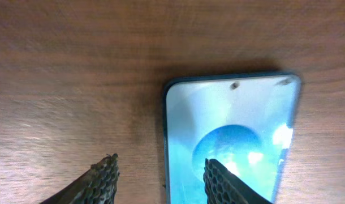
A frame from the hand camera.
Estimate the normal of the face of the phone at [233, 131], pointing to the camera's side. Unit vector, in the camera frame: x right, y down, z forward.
[0.14, 0.35, -0.92]
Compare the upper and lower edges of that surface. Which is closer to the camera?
Upper.
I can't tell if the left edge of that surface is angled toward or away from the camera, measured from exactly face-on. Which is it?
Toward.
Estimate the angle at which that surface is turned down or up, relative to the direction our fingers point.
Up by 5 deg.
